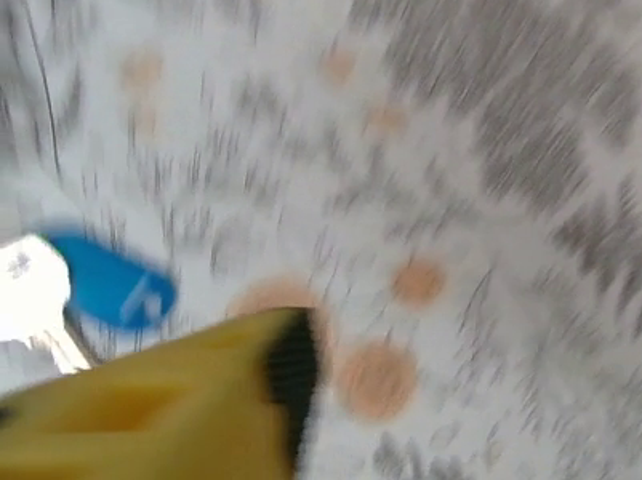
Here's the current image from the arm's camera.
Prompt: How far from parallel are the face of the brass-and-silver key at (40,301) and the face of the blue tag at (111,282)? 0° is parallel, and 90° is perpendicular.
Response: 2 degrees.

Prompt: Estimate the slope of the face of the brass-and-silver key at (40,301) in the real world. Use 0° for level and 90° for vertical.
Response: 1 degree.

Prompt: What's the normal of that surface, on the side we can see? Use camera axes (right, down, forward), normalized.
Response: [0.17, -0.04, -0.99]

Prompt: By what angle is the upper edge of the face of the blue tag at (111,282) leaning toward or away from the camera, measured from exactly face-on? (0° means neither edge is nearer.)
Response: 0 degrees.

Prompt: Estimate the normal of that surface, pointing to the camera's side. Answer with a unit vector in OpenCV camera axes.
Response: [0.19, -0.05, -0.98]

